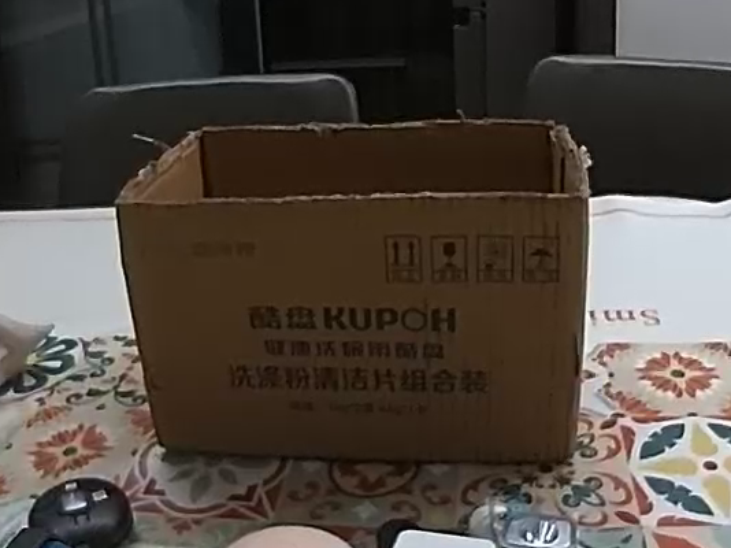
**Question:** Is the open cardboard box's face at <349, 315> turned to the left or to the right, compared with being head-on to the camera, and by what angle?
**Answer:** 11 deg left.

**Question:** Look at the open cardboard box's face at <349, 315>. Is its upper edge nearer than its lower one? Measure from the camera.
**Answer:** Yes.

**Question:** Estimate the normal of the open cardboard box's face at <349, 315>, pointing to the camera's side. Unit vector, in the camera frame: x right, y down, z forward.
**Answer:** x=-0.16, y=0.41, z=-0.90

